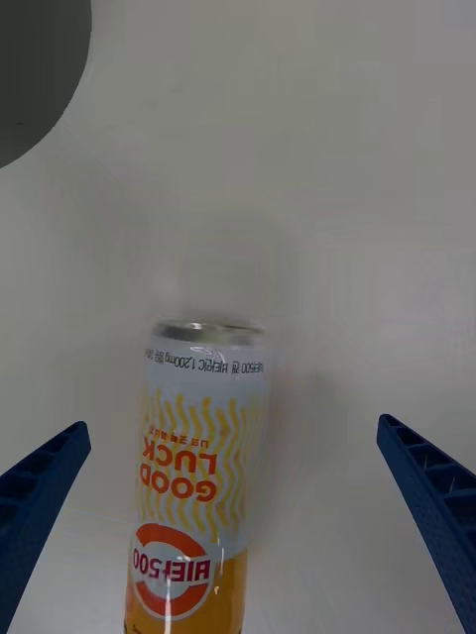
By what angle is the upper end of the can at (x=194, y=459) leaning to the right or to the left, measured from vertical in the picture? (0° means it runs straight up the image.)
Right by 4 deg.
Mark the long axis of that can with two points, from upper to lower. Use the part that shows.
(x=203, y=322) and (x=183, y=633)
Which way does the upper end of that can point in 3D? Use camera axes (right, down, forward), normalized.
(0.07, -1.00, -0.04)
